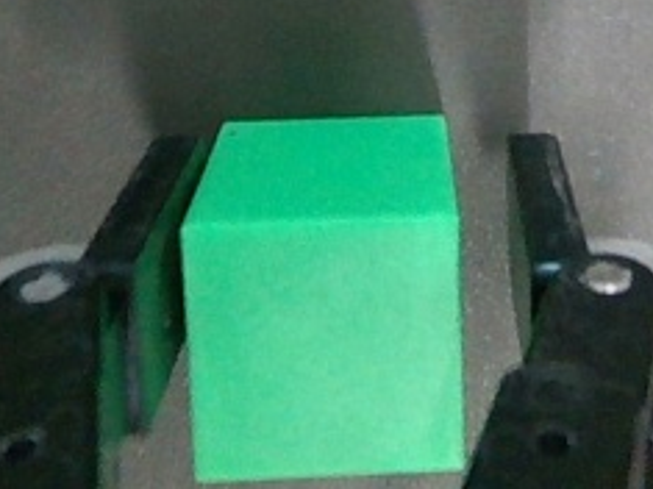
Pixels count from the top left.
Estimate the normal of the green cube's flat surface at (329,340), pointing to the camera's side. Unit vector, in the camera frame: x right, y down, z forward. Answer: [-0.02, 0.40, -0.91]
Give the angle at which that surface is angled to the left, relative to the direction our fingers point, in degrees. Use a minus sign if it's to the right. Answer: -4
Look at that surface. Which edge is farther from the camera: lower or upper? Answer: Lower.
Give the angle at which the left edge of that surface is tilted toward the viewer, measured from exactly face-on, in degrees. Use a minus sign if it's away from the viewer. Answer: -1
